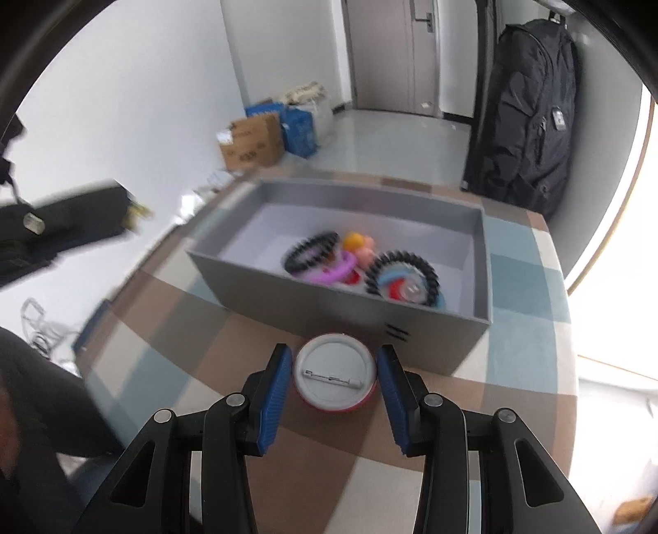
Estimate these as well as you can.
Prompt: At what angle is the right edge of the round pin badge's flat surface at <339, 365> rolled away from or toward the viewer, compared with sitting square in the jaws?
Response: 2 degrees toward

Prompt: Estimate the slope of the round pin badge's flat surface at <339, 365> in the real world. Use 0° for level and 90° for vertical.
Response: 11 degrees

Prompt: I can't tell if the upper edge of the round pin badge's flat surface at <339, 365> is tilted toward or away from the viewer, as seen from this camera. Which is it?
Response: away

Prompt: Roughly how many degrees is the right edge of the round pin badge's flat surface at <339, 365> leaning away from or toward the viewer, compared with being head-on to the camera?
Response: 1 degree toward

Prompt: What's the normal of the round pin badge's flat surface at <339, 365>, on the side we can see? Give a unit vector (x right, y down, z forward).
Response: [-0.05, -0.55, -0.83]

